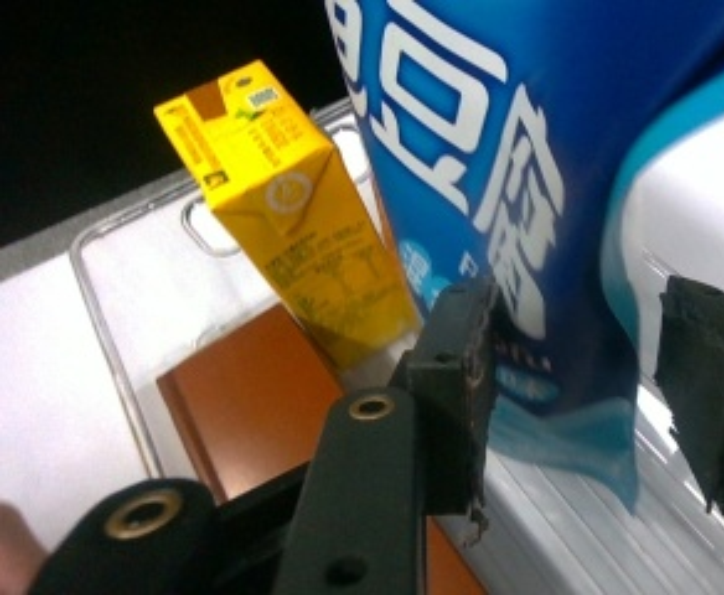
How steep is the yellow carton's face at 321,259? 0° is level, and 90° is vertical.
90 degrees.
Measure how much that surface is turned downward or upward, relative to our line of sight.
39 degrees downward.
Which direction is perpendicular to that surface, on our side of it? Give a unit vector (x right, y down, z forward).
x=0.44, y=0.62, z=-0.65
